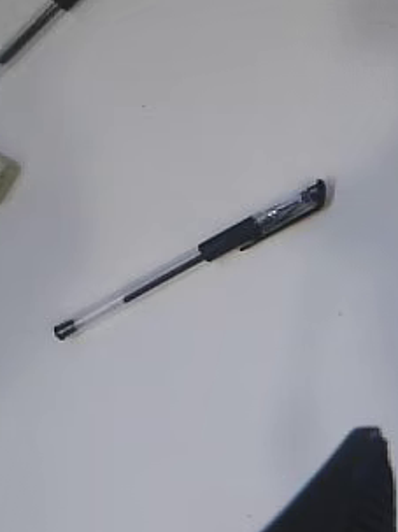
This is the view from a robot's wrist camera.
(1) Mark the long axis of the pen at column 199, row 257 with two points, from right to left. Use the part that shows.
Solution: column 329, row 189 and column 54, row 333
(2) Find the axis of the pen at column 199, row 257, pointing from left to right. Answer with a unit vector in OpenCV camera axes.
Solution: (0.79, -0.45, -0.42)
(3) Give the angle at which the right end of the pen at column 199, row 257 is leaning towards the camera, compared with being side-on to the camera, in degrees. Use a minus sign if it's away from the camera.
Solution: 25
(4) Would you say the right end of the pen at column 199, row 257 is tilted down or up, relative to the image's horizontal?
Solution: Up.
